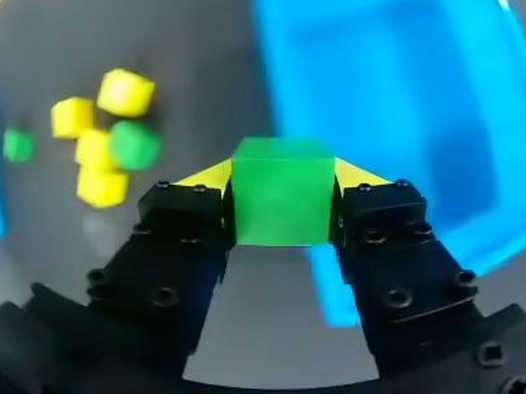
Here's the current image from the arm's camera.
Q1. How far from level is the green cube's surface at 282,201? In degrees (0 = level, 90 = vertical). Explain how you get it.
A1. Normal (right, down, forward): x=-0.11, y=0.40, z=-0.91
Up: x=-0.17, y=0.19, z=-0.97
Result: 13 degrees

